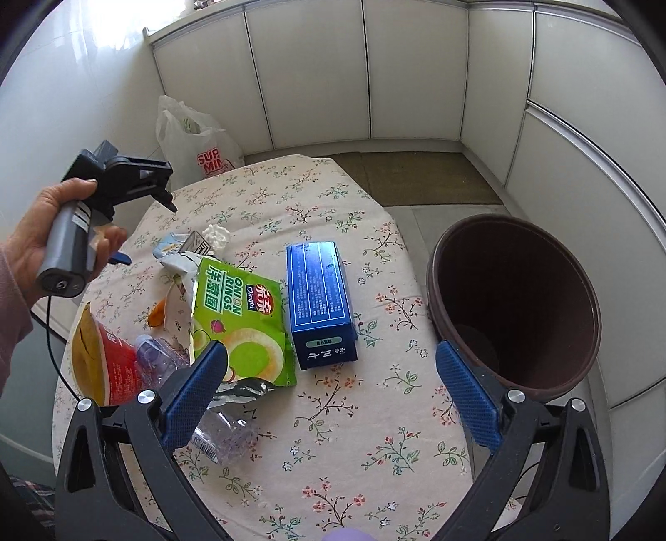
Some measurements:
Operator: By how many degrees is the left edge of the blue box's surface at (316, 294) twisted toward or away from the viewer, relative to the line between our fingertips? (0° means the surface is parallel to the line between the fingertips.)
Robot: 6 degrees away
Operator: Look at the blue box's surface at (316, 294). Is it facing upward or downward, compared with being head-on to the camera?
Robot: Up
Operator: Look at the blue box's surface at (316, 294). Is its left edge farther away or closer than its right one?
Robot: Farther away
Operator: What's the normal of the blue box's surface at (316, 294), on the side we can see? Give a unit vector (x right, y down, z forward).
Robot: x=-0.11, y=-0.62, z=-0.78
